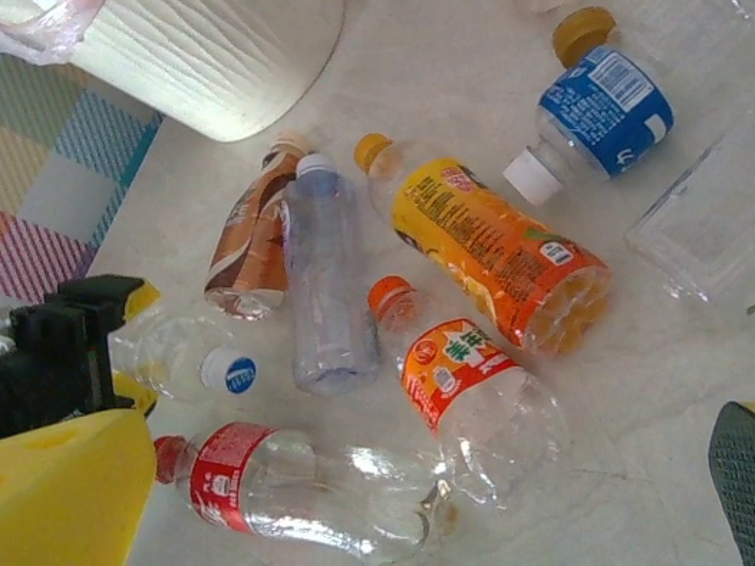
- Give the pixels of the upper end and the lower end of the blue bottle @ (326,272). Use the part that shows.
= (314,154) and (338,394)
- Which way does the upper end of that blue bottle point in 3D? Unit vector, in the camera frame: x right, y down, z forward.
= [-0.14, -0.87, 0.48]
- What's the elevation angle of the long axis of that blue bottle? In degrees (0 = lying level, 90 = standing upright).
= 0°
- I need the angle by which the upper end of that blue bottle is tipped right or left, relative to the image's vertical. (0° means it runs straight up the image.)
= 6° left
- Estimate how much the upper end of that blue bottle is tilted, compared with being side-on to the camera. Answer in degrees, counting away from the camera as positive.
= 32
